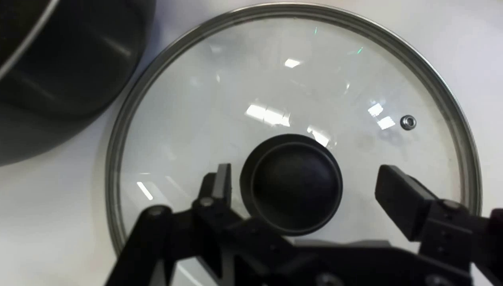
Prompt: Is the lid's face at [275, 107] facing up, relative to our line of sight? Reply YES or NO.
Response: YES

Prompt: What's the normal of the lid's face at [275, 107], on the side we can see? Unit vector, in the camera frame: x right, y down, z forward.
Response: [-0.05, -0.08, -1.00]

